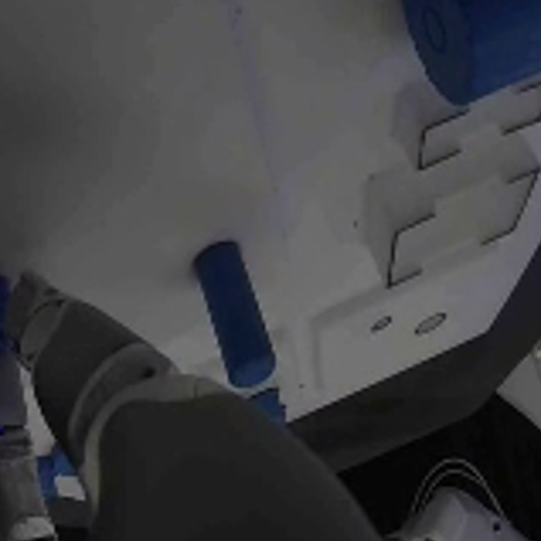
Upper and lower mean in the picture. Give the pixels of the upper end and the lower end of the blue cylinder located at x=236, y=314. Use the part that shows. x=212, y=244 and x=258, y=385
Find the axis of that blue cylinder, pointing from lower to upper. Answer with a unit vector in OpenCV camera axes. (-0.37, -0.84, 0.40)
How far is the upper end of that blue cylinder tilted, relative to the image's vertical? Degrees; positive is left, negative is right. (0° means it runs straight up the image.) 18
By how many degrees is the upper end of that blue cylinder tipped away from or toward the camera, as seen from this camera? away from the camera by 21 deg
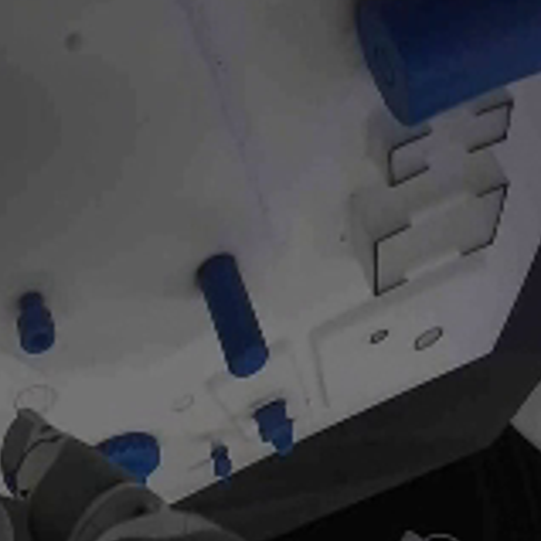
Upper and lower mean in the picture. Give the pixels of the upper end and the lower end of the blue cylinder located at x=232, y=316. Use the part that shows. x=211, y=257 and x=252, y=374
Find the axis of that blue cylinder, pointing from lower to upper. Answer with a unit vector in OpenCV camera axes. (-0.39, -0.81, 0.44)
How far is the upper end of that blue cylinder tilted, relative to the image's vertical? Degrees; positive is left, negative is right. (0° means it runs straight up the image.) 20
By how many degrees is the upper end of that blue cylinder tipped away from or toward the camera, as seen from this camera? away from the camera by 24 deg
